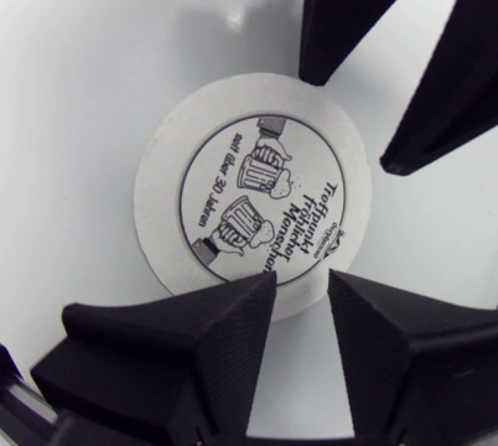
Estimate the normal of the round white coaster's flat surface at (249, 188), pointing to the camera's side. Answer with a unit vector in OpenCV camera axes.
(0.26, 0.08, -0.96)
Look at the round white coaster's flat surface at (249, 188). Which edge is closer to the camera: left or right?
The left edge
